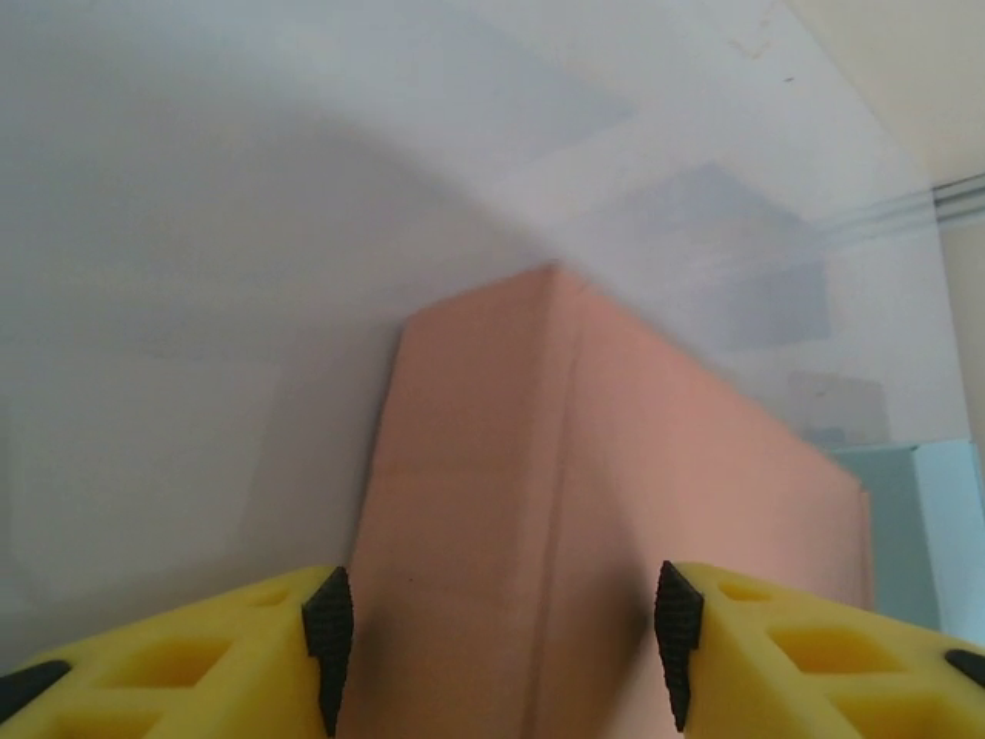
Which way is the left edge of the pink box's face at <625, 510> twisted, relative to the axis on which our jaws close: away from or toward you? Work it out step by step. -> Normal (right, down, forward): (0.68, -0.21, -0.70)
Line between the fingertips: (1.00, -0.02, -0.02)
Result: toward
